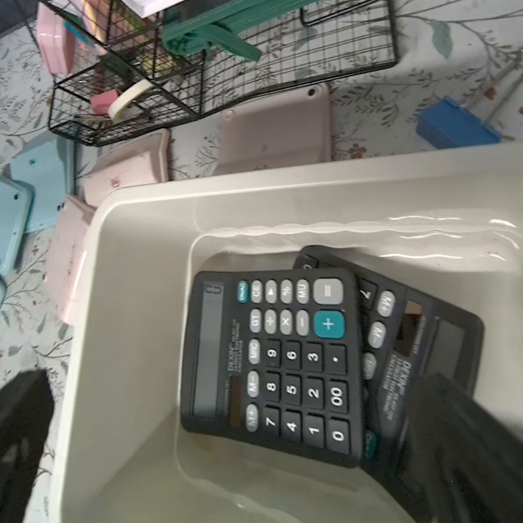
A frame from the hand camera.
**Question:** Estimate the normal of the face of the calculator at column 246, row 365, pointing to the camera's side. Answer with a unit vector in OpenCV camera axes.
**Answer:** [-0.44, -0.13, -0.89]

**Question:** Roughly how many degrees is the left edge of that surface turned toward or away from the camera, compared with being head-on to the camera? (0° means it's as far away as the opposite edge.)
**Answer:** away by 28 degrees

